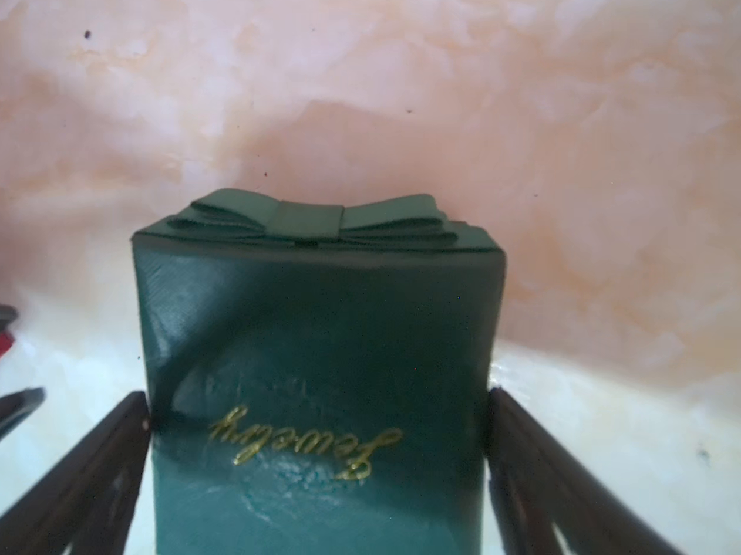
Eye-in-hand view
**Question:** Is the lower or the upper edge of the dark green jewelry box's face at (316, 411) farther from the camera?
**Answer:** Lower.

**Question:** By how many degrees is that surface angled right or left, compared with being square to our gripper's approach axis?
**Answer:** 7° left.

